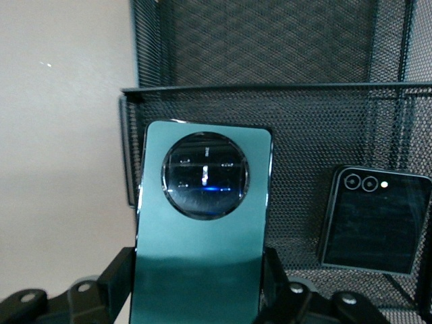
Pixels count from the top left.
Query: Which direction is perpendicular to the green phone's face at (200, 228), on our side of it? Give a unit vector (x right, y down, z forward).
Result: x=0.01, y=0.00, z=-1.00
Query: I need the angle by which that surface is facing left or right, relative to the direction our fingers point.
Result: 0°
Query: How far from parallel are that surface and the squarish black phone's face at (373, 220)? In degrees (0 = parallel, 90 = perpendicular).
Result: 10°
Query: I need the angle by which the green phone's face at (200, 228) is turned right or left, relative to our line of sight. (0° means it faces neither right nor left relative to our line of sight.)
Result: left by 3°
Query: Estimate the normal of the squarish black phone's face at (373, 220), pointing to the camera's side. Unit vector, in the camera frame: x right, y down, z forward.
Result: x=-0.06, y=0.17, z=-0.98
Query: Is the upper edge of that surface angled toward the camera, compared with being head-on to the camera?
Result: yes
